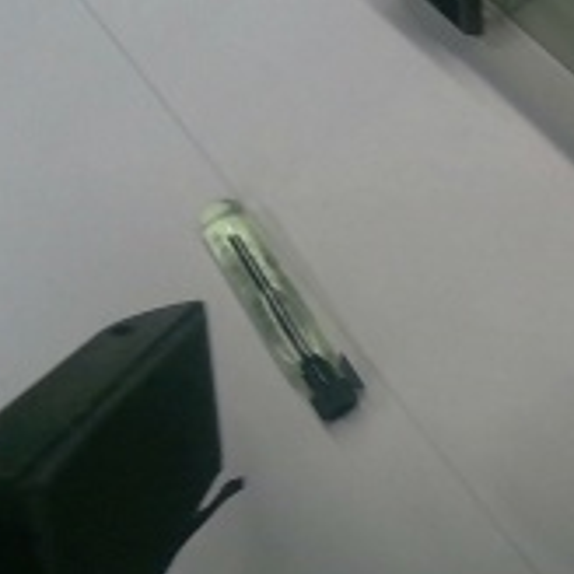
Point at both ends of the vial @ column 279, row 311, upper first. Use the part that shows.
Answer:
column 210, row 205 and column 346, row 413
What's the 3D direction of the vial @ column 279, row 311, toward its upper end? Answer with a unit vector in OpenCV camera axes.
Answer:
(-0.47, -0.71, 0.53)
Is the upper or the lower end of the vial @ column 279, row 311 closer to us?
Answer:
the lower end
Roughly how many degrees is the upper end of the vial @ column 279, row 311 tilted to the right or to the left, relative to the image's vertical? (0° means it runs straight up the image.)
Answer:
33 degrees to the left
